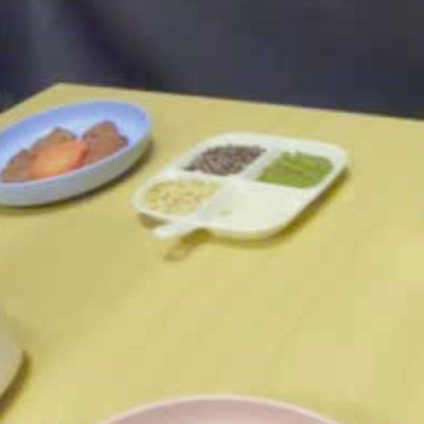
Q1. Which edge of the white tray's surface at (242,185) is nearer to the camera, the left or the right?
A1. the right edge

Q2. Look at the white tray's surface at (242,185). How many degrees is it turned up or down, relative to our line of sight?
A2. up by 61 deg

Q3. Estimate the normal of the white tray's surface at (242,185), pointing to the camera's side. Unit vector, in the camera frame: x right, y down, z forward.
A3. x=-0.19, y=-0.84, z=-0.50

